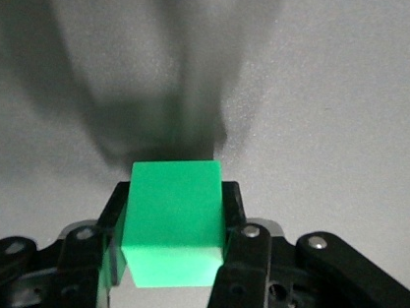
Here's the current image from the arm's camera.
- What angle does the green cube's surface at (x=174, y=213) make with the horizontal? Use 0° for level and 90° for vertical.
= 88°
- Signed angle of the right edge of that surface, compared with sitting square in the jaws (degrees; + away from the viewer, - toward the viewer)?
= 2
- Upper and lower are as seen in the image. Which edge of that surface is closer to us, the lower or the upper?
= lower
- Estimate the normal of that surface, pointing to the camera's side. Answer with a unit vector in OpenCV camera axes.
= x=0.02, y=-0.59, z=-0.81
